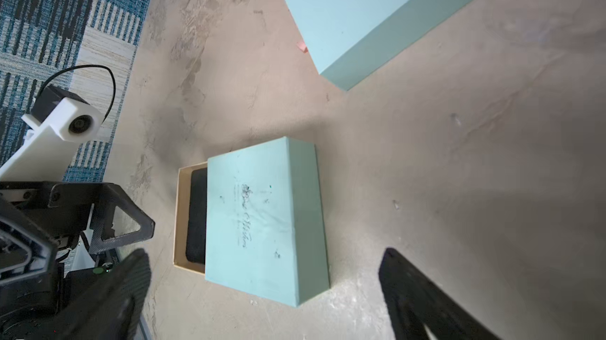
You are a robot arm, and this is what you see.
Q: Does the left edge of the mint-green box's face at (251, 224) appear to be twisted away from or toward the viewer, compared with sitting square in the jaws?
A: Away from the viewer.
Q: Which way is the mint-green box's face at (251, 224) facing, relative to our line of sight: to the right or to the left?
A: To the left.
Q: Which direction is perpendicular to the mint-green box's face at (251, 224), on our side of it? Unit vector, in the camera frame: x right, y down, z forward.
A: (-0.56, -0.07, -0.83)
